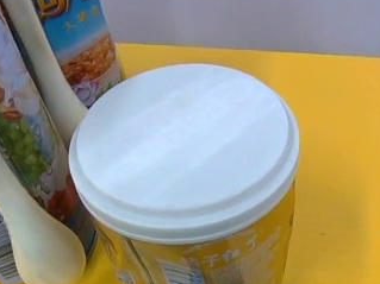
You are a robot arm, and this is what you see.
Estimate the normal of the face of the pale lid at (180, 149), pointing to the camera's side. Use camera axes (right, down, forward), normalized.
[-0.07, -0.71, -0.70]
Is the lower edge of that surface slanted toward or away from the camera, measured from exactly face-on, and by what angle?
45 degrees toward the camera
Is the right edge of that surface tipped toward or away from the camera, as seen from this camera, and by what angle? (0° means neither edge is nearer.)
7 degrees toward the camera
